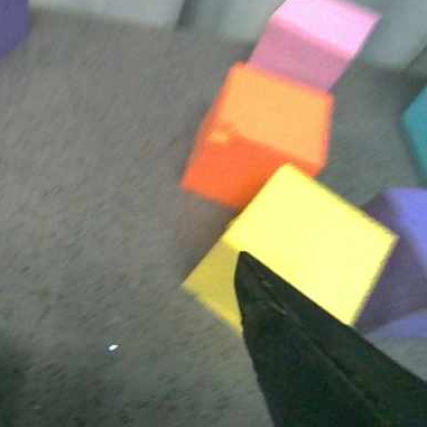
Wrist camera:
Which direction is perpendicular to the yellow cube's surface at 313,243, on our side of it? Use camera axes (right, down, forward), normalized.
[0.32, -0.50, -0.81]
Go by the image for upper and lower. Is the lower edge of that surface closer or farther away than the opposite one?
closer
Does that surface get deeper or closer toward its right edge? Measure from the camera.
deeper
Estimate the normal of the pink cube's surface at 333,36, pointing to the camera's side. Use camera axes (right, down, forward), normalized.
[0.31, -0.46, -0.83]
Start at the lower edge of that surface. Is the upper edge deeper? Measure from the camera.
yes
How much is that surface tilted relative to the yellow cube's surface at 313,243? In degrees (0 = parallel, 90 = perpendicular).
3°
